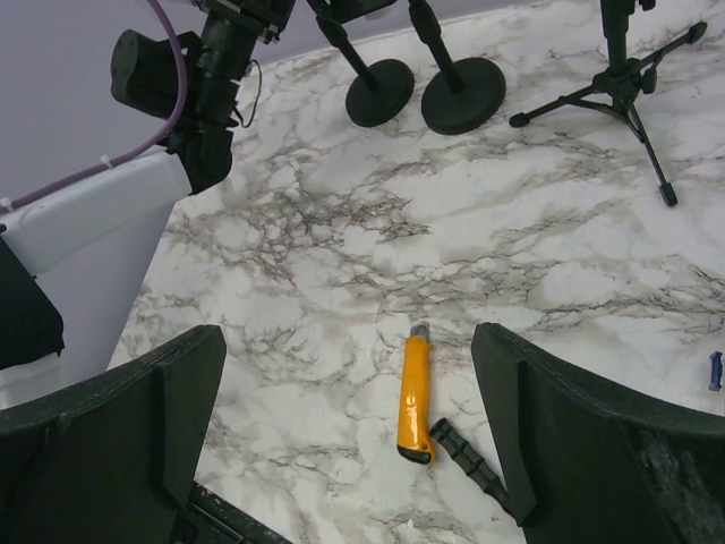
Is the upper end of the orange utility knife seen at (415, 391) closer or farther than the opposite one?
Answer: farther
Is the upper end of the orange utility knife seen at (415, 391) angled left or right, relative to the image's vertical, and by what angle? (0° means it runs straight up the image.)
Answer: 3° right
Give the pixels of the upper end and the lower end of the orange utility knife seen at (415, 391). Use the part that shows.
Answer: (418, 324) and (412, 463)
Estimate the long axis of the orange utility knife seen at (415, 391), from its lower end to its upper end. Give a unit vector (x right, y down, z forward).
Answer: x=0.10, y=-0.89, z=0.44
